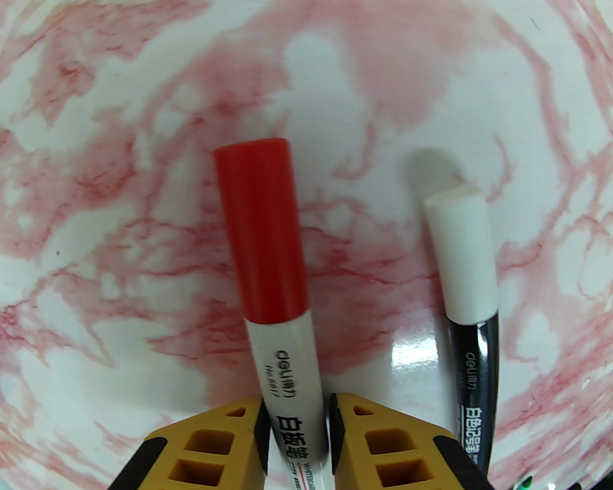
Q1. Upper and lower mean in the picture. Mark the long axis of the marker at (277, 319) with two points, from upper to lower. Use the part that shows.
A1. (249, 141) and (312, 488)

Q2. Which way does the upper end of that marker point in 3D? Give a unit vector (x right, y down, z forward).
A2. [-0.13, -0.97, -0.23]

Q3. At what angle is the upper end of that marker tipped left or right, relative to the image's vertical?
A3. Left by 10 deg.

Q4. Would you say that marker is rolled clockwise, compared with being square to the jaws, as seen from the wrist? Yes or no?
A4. No.

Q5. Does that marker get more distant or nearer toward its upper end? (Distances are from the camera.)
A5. Nearer.

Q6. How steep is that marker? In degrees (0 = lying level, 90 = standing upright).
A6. 0 deg.

